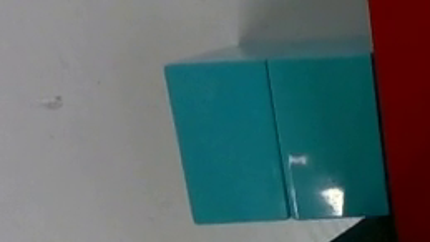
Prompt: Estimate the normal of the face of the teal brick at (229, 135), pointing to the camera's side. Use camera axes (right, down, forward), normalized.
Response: x=-0.45, y=0.21, z=-0.87

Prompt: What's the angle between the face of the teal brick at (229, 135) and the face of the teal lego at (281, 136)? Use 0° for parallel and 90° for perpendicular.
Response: 0 deg

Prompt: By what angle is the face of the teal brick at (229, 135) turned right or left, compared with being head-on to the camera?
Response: left by 26 deg

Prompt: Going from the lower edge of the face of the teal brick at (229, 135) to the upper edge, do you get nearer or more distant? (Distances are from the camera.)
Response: nearer

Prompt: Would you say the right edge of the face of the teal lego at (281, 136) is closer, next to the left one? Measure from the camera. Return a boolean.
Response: true

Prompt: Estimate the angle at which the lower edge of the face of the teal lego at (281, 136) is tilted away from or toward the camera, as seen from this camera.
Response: away from the camera by 14 deg

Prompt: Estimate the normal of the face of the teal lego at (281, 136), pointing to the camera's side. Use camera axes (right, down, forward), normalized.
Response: x=-0.44, y=0.21, z=-0.87

